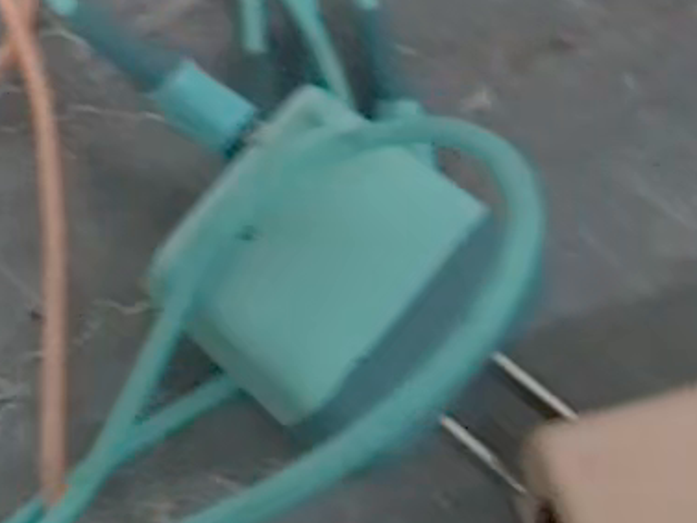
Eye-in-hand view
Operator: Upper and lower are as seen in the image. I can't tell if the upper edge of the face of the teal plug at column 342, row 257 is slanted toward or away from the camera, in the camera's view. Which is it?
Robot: away
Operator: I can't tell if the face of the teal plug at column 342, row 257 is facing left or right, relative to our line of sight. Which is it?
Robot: right
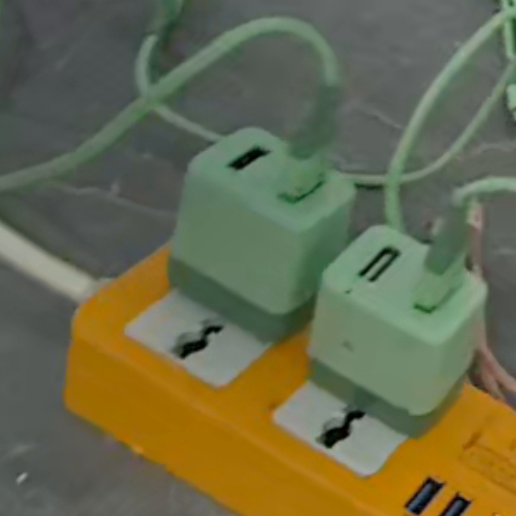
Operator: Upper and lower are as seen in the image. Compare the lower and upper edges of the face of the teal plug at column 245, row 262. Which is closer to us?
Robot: upper
